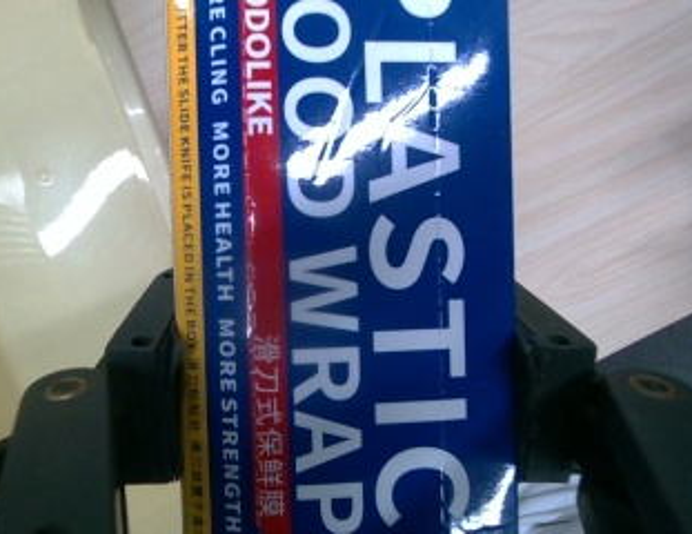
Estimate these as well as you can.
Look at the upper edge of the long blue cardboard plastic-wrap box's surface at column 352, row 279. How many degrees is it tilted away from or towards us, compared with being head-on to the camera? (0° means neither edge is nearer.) towards by 2°
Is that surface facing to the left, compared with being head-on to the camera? no
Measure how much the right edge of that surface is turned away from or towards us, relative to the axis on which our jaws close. away by 2°
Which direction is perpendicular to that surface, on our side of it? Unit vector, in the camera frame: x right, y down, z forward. (0.16, 0.02, -0.99)
